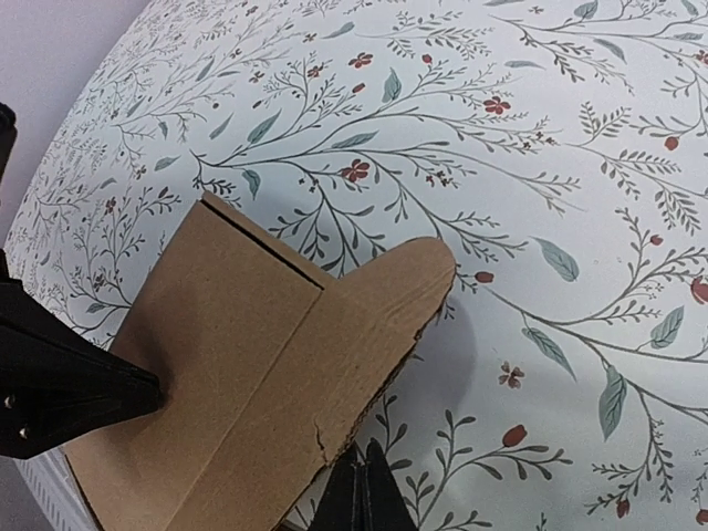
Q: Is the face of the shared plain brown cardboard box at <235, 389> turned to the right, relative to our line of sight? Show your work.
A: Normal (right, down, forward): x=-0.37, y=-0.33, z=-0.87
Result: No
